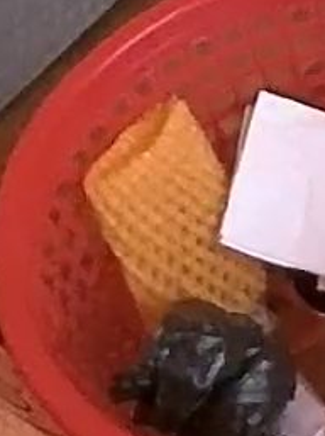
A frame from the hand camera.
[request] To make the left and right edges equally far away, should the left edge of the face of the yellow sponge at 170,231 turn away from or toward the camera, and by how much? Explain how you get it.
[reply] Normal (right, down, forward): [0.48, 0.15, -0.87]
Result: Turn it 29° away from the camera
